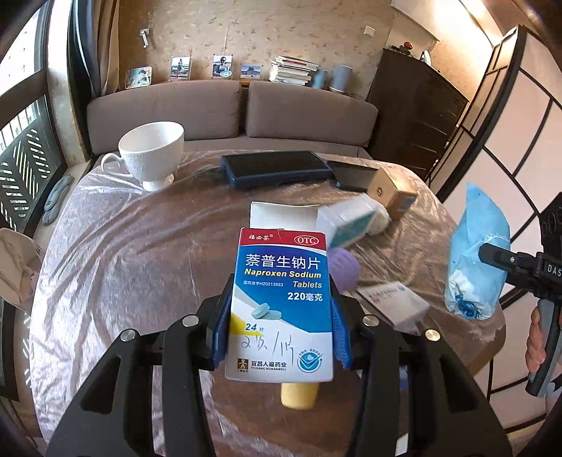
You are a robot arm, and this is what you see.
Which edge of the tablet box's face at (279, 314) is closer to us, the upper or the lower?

The lower edge

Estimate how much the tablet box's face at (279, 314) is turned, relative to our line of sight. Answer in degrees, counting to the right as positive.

4

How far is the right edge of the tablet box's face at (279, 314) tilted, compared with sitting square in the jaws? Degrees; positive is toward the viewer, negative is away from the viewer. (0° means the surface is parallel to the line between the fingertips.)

-3

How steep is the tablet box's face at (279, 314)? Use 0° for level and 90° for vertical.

8°

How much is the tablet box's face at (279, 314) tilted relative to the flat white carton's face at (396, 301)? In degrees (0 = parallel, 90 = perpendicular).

34°

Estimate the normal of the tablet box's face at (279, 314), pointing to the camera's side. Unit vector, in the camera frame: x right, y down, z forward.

x=0.07, y=-0.59, z=-0.81

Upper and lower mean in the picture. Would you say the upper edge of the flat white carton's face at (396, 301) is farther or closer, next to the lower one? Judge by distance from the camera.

Farther

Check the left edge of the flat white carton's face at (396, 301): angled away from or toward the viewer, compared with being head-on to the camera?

Toward the viewer

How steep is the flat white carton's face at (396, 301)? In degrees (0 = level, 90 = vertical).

28°

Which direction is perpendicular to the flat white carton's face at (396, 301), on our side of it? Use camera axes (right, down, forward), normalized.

x=0.23, y=-0.91, z=-0.34

